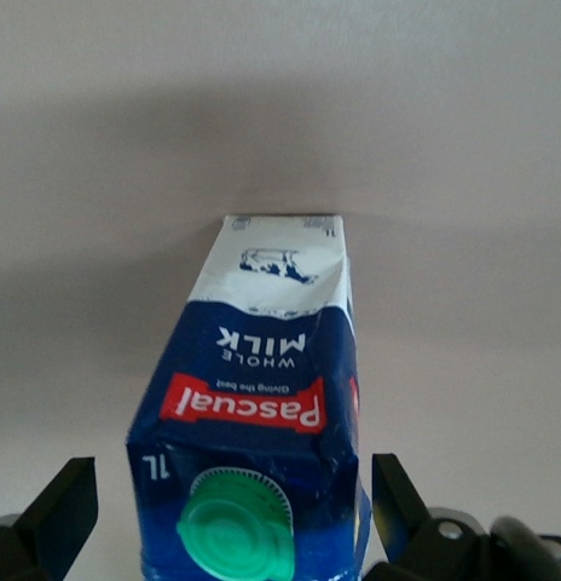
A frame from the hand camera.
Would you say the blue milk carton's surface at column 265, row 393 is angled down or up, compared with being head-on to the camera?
Up

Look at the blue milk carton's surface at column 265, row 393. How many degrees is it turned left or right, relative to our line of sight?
0°

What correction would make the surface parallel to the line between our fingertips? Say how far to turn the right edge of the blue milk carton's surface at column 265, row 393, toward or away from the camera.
Turn it 1° toward the camera

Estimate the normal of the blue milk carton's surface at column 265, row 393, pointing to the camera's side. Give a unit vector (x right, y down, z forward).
[0.02, -0.87, -0.49]

